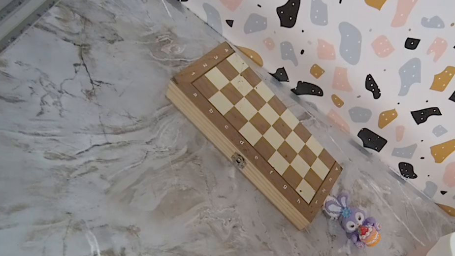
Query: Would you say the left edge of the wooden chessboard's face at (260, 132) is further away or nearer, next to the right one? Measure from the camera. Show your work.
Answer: Normal (right, down, forward): x=0.40, y=-0.56, z=-0.73
Result: nearer
